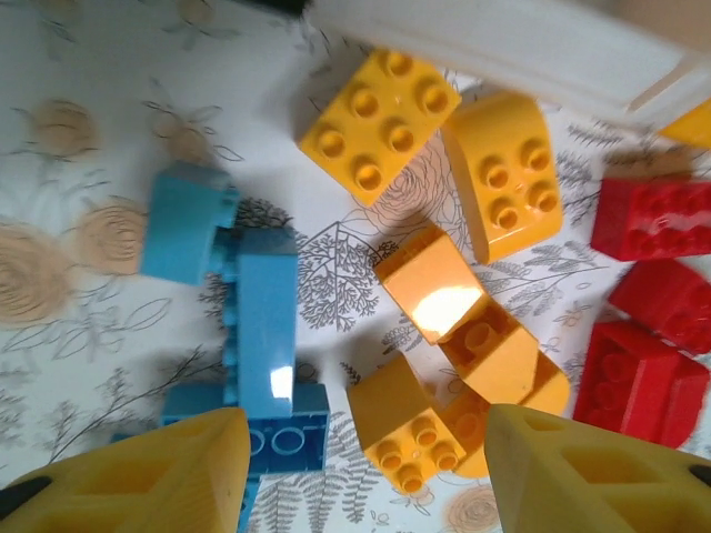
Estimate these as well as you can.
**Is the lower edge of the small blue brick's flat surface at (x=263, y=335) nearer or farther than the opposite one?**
farther

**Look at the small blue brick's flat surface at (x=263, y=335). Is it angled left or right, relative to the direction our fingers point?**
right

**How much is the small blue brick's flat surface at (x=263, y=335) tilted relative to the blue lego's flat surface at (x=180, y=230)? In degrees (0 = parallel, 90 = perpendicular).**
0°

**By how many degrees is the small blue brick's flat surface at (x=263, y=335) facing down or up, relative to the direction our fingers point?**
5° up

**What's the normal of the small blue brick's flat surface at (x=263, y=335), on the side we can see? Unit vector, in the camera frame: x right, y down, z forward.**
x=0.16, y=0.35, z=-0.92

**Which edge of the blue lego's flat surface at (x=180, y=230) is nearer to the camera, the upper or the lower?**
the upper edge

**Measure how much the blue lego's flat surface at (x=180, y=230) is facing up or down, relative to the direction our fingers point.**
5° up

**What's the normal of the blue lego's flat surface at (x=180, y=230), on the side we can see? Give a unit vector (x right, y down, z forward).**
x=0.17, y=0.35, z=-0.92

